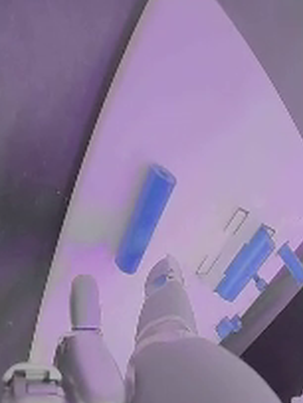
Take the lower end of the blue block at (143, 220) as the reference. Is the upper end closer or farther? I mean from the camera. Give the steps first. Ends: upper (165, 169); lower (123, 271)
Axis, lower to upper (right, down, forward): (0.43, -0.82, -0.37)
Result: closer
